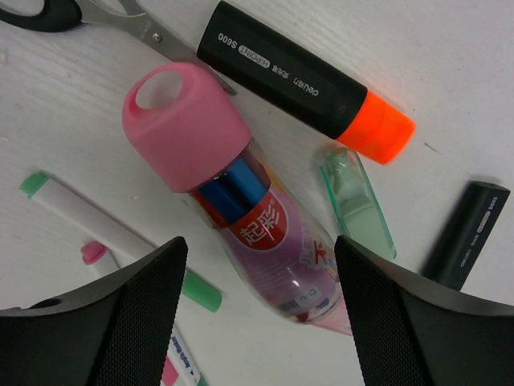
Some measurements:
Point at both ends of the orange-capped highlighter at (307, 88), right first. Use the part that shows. (404, 149) and (206, 26)
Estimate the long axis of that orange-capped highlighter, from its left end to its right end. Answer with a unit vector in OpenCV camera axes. (0.87, 0.42, 0.26)
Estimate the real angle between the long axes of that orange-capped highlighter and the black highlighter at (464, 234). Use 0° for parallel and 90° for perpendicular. 72 degrees.
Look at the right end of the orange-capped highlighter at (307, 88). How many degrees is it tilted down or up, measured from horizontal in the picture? 32 degrees down.
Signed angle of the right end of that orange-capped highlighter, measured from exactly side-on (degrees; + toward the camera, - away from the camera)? -16
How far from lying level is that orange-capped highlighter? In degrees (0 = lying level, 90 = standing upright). 4 degrees.
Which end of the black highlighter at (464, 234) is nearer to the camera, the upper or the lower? The upper end.
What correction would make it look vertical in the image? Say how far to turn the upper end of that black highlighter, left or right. Turn it 26 degrees left.
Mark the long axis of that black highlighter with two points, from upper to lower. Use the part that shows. (490, 182) and (439, 284)
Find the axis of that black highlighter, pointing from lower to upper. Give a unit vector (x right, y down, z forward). (0.19, -0.91, -0.36)
